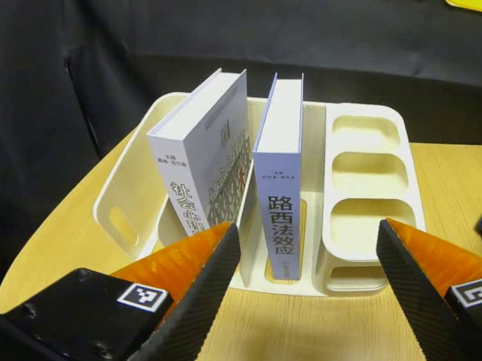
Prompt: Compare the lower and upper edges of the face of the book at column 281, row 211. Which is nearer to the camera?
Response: Upper.

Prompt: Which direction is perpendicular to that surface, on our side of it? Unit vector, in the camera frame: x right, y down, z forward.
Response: (-0.17, 0.69, -0.70)

